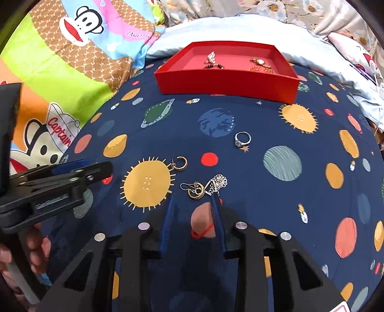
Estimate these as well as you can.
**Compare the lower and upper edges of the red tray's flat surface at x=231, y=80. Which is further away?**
lower

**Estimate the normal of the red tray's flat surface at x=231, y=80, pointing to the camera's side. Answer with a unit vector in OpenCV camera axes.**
(-0.27, 0.83, -0.50)

